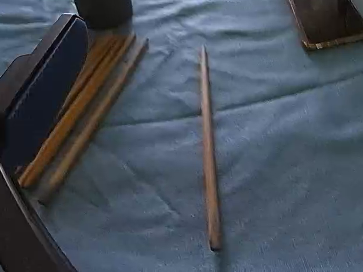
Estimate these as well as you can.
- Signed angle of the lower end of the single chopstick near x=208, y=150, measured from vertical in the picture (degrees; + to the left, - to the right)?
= -3
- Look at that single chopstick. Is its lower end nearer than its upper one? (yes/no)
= Yes.
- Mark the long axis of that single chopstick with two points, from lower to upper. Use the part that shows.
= x=216, y=251 and x=203, y=46
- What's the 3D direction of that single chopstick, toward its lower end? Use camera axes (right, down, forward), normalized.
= x=-0.03, y=0.78, z=-0.62
